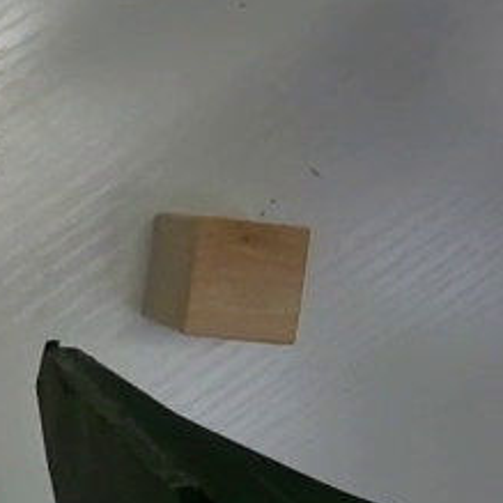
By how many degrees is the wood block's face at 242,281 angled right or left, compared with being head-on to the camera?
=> Right by 24 deg
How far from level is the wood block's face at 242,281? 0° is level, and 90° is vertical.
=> 0 deg
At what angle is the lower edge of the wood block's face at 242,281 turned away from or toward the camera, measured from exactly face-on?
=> Away by 7 deg
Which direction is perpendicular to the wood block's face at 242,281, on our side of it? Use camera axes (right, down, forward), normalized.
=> x=0.42, y=0.08, z=-0.90
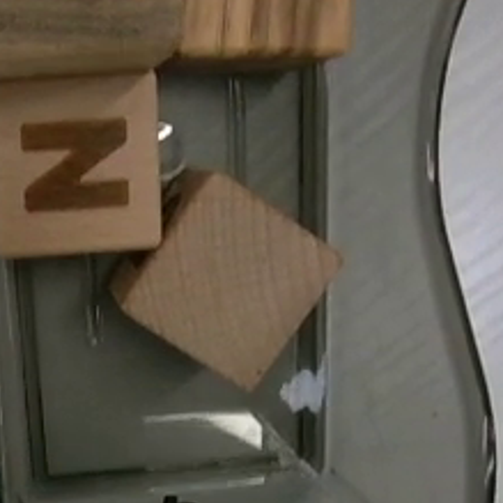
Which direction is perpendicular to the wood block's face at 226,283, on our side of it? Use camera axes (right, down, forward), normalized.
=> x=0.24, y=0.12, z=-0.96
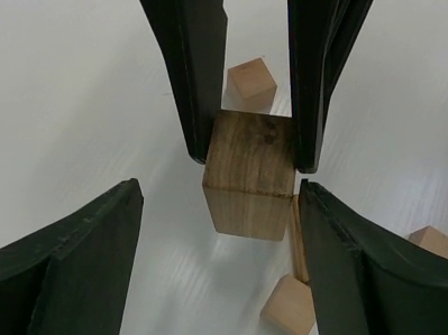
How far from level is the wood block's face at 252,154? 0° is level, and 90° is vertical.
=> 6 deg
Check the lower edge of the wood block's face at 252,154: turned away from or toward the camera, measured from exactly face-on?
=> Toward
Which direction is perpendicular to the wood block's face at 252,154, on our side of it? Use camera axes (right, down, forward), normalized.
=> x=-0.07, y=-0.37, z=-0.93
